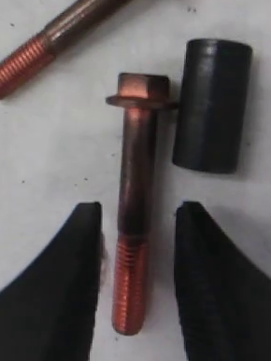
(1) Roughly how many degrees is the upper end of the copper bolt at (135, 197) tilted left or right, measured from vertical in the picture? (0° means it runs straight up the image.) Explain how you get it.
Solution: Ends: upper (144, 74); lower (126, 335)
Result: 4 degrees right
